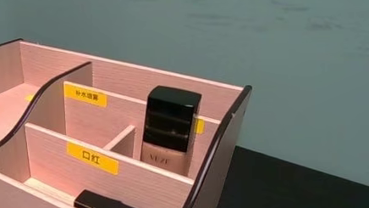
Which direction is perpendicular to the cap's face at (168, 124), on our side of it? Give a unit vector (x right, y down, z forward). x=-0.22, y=0.33, z=-0.92
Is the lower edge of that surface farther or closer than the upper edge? Farther.
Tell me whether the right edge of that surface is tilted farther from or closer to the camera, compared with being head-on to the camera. Closer.
